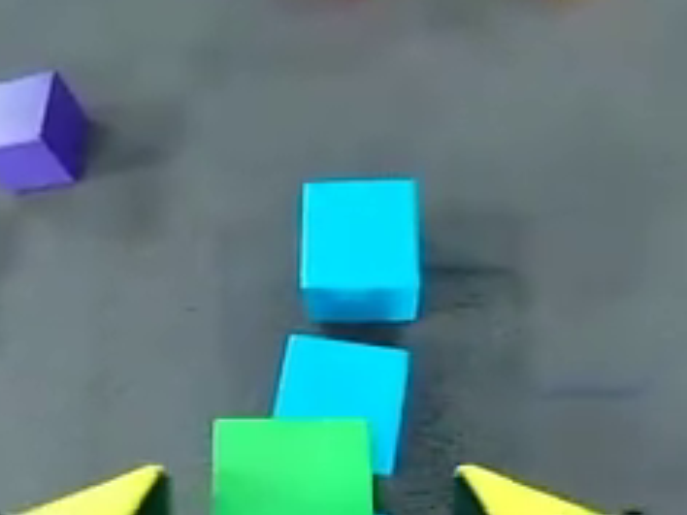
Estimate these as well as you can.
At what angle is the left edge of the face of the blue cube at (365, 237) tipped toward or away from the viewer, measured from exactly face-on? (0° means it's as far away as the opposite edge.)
2° away.

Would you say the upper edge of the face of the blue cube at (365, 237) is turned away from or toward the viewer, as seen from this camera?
Away.

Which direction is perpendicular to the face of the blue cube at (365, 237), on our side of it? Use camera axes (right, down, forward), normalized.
[-0.07, -0.39, -0.92]

